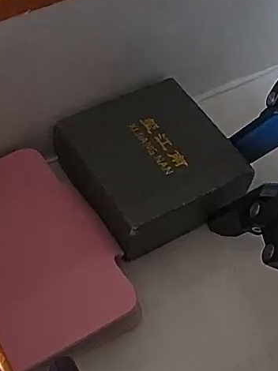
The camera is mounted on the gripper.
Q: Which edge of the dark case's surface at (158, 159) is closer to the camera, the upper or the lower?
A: The lower edge
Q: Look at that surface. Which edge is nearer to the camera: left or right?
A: The left edge
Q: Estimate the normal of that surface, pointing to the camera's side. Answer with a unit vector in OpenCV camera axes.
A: [0.12, -0.60, -0.79]
